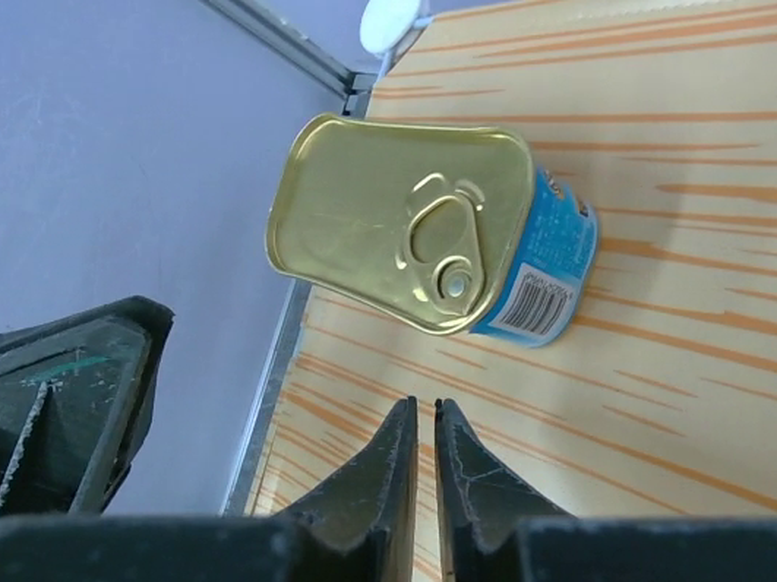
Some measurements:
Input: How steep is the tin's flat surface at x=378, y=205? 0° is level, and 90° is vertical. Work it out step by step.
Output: Normal (right, down, forward): [-0.67, -0.21, -0.71]
Up: [-0.68, -0.21, -0.70]
Result: 1°
